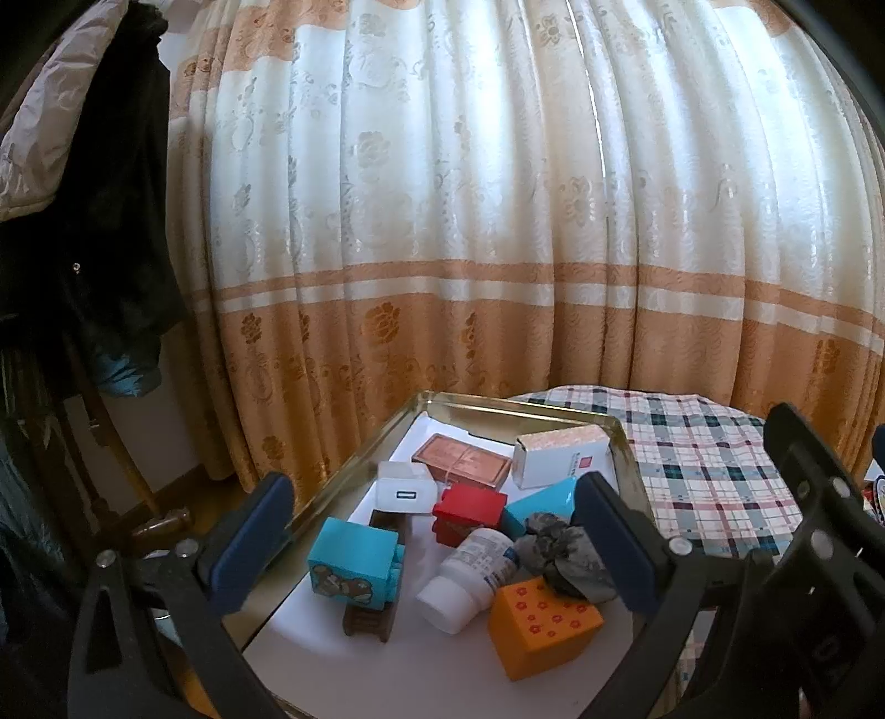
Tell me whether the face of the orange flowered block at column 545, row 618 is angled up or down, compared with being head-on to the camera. up
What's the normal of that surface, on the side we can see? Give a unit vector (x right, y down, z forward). (0.03, -0.96, -0.29)
